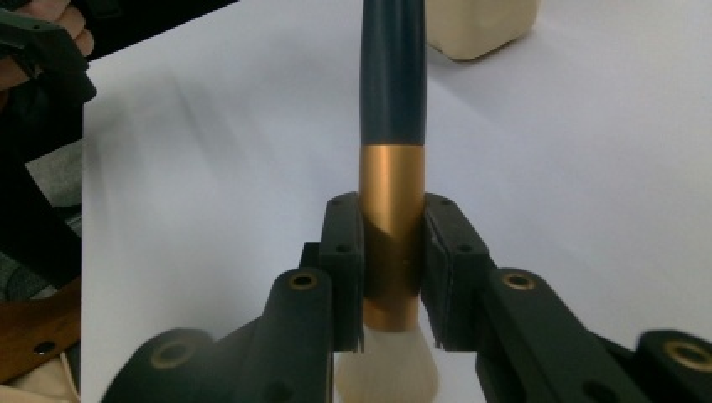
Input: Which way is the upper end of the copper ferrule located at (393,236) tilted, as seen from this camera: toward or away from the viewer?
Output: toward the viewer
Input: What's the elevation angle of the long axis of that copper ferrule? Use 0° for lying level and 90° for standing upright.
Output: 58°
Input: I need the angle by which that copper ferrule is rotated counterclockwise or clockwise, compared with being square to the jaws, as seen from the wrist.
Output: counterclockwise by 3°
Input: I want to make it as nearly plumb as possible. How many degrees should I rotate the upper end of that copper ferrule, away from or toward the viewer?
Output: turn it toward the viewer by 30°
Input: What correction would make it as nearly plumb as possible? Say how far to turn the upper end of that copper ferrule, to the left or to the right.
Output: turn it to the left by 14°
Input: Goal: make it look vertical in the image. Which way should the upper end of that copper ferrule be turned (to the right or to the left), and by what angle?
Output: 0°
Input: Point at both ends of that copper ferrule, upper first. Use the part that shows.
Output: (393,145) and (393,331)
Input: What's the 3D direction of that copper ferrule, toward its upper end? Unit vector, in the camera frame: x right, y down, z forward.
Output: x=-0.04, y=-0.92, z=-0.40
